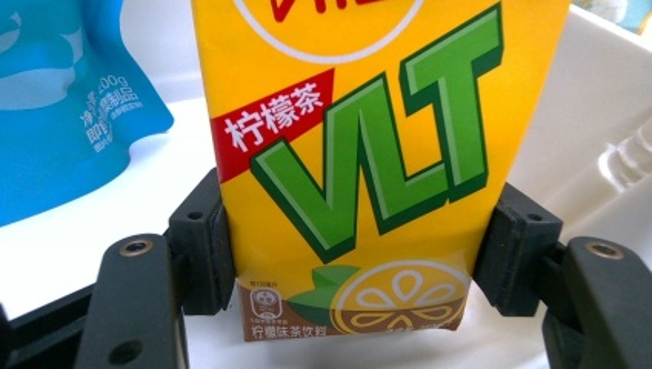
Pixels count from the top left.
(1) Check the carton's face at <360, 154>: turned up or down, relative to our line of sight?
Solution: Down.
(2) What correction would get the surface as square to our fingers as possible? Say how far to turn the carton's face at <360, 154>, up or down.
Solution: Turn it 11° up.
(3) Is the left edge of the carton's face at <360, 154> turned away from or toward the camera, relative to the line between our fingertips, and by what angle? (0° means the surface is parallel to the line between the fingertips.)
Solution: 1° toward.
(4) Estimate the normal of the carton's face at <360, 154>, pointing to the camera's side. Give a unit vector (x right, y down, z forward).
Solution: [0.01, 0.48, -0.87]
